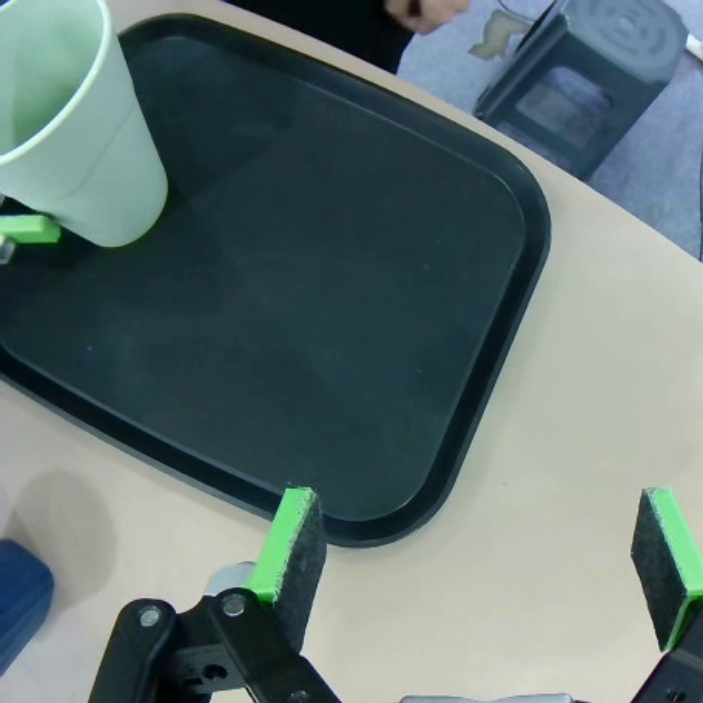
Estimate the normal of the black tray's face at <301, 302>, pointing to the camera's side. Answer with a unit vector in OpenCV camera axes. x=0.05, y=-0.08, z=-1.00
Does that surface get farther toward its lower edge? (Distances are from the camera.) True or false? false
